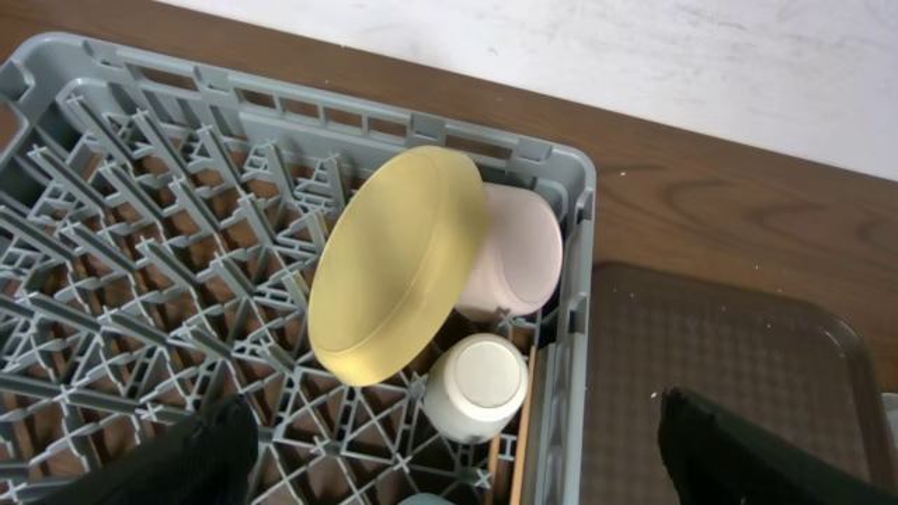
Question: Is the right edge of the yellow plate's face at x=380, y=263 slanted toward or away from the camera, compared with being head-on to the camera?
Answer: toward the camera

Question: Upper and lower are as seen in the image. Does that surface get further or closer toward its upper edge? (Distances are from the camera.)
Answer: further

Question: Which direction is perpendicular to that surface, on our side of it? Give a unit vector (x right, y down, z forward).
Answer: [-0.72, -0.41, -0.56]

